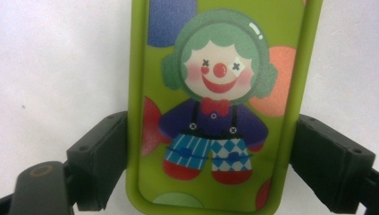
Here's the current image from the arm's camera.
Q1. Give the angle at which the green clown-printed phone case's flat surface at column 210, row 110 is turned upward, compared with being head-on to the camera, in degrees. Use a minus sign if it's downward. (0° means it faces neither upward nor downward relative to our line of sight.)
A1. -11

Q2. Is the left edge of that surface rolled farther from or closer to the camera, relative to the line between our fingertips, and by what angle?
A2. 2 deg farther

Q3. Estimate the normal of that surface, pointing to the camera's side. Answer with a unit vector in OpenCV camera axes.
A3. x=-0.03, y=0.18, z=-0.98

